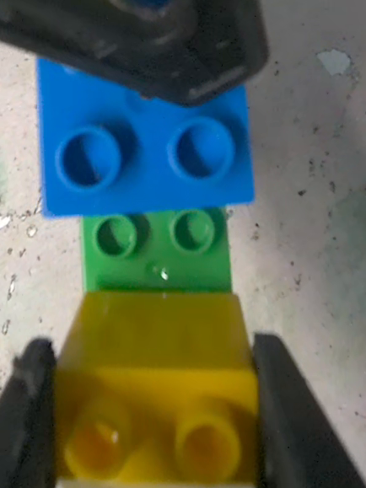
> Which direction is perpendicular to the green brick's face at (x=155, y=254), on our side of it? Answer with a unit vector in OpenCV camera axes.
(0.07, 0.48, -0.88)
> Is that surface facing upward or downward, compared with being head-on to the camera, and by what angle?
30 degrees downward.
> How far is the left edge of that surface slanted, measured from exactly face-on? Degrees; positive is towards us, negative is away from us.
2
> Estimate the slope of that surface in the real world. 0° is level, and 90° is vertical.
20 degrees.
